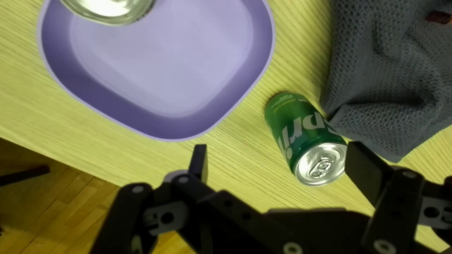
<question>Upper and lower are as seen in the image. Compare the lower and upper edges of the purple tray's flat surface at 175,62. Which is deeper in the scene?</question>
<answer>lower</answer>
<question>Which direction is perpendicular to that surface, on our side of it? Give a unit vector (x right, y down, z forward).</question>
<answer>x=0.13, y=0.52, z=-0.84</answer>
